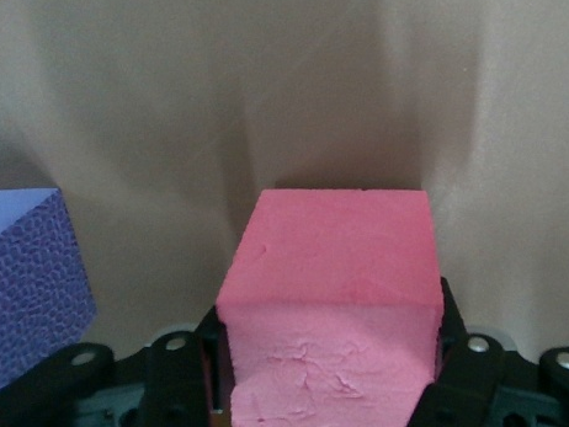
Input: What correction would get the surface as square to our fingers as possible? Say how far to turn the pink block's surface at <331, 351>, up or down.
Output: turn it up by 19 degrees
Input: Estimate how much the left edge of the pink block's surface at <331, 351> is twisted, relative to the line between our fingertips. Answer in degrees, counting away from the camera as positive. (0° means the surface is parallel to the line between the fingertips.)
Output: 0
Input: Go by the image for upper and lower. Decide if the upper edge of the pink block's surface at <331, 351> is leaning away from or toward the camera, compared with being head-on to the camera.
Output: toward the camera
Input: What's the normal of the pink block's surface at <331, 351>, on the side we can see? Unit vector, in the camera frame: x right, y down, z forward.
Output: x=-0.15, y=0.55, z=-0.82
